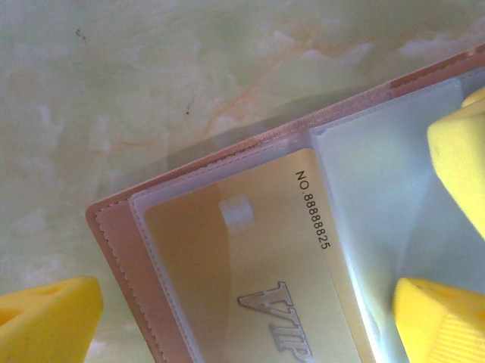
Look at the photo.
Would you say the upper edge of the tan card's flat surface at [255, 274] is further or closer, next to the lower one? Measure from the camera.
Closer

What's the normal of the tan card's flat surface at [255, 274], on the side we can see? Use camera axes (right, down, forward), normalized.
[-0.02, 0.11, -0.99]

